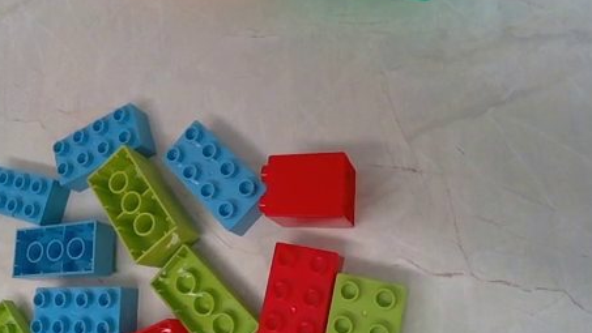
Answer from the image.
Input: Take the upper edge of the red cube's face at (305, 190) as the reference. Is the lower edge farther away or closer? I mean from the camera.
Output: Closer.
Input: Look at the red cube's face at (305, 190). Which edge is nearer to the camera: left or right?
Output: The right edge.
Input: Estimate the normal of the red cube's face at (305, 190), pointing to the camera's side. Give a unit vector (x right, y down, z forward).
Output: x=-0.27, y=-0.28, z=-0.92
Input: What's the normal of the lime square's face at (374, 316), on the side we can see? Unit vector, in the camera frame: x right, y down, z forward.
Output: x=-0.27, y=-0.29, z=-0.92
